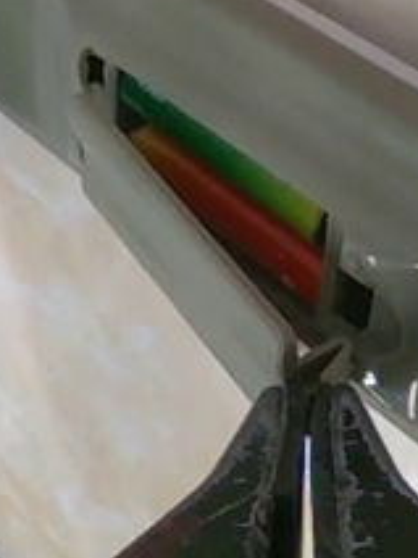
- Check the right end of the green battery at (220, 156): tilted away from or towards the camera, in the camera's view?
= Towards.
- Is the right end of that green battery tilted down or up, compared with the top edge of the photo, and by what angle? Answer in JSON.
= {"direction": "down", "degrees": 36}
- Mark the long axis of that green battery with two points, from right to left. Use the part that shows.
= (323, 230) and (115, 80)
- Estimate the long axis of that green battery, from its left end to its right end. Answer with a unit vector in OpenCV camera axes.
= (0.64, 0.53, -0.55)
